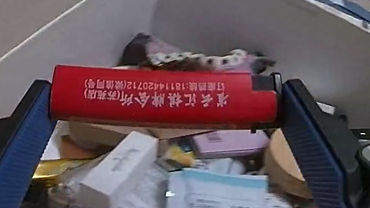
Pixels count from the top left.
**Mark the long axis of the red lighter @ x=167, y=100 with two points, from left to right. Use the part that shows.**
x=49, y=91 and x=284, y=101

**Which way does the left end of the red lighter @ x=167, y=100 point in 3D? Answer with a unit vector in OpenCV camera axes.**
x=-1.00, y=-0.03, z=-0.05

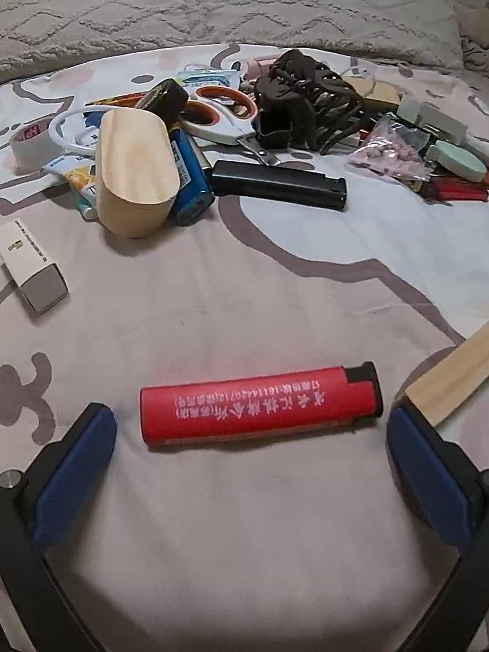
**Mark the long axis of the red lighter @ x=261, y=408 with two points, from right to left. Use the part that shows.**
x=381, y=388 and x=140, y=420

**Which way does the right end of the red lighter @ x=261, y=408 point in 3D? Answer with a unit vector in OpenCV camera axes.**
x=0.99, y=-0.11, z=0.06

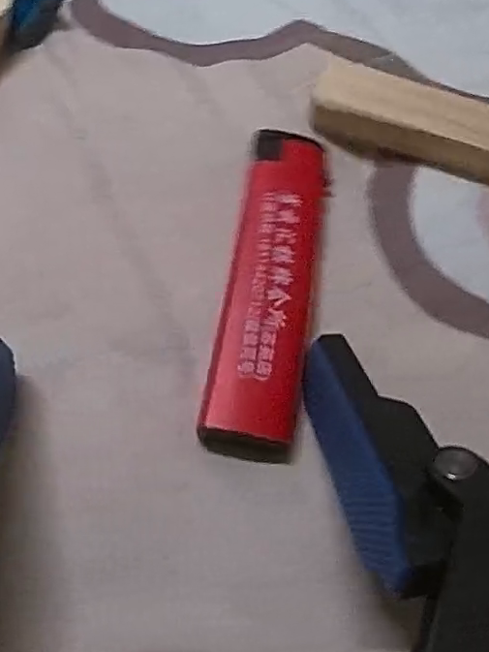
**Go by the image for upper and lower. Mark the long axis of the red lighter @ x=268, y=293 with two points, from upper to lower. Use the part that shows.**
x=293, y=133 and x=237, y=452

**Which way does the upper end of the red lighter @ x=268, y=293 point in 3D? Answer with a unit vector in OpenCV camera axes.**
x=0.17, y=-0.90, z=0.40

